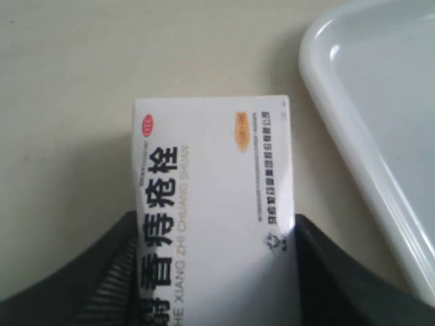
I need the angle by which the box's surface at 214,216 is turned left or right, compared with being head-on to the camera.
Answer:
0°
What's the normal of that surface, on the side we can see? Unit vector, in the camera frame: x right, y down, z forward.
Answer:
[0.00, -0.23, -0.97]
